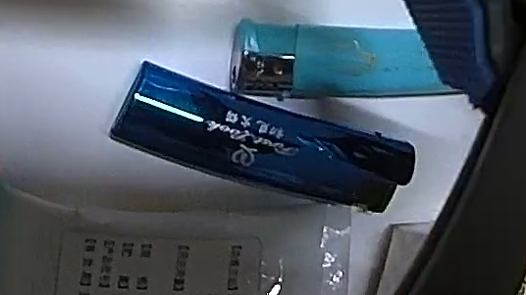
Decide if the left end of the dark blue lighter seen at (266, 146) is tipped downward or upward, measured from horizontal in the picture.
upward

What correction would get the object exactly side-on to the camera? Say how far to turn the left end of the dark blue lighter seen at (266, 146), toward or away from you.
turn it 18° away from me

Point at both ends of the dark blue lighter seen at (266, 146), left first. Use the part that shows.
(126, 96) and (410, 179)

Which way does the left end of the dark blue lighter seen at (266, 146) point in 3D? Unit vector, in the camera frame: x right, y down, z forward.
x=-0.90, y=-0.32, z=-0.29

